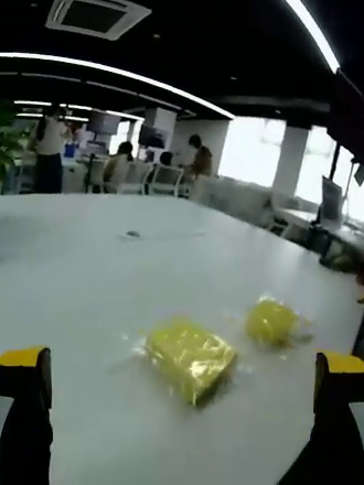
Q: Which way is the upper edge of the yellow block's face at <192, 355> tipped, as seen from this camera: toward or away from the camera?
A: Away
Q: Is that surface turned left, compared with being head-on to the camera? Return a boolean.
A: False
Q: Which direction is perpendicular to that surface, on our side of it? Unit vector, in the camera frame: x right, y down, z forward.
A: [0.20, -0.91, -0.35]
